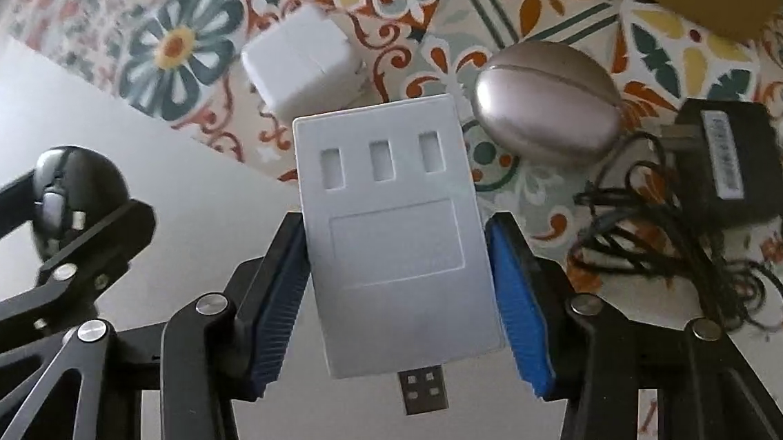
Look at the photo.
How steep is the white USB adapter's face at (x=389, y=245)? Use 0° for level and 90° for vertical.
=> 6°
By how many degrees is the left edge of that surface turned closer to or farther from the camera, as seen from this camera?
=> 4° farther
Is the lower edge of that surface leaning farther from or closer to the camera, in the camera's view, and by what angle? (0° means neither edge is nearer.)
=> 2° closer
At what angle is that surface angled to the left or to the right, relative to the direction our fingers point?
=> 3° left
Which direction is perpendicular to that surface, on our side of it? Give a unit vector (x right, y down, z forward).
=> [-0.06, -0.10, -0.99]
